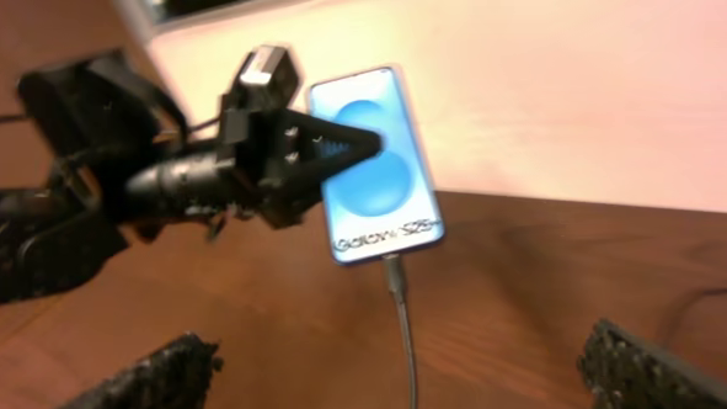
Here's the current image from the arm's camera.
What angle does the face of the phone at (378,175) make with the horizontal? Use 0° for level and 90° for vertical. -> 31°
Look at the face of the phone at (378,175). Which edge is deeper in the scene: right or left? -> the left edge
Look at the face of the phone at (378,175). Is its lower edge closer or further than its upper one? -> closer
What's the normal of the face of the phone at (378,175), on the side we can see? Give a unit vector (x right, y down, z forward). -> (-0.16, -0.41, -0.90)
